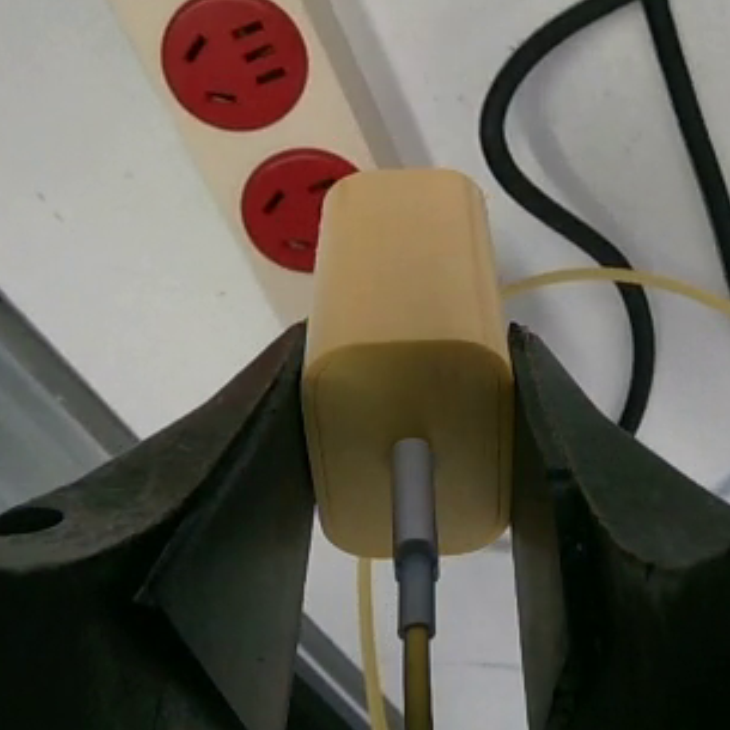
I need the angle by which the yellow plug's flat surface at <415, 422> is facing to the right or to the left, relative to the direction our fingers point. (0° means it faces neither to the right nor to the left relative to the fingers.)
4 degrees right
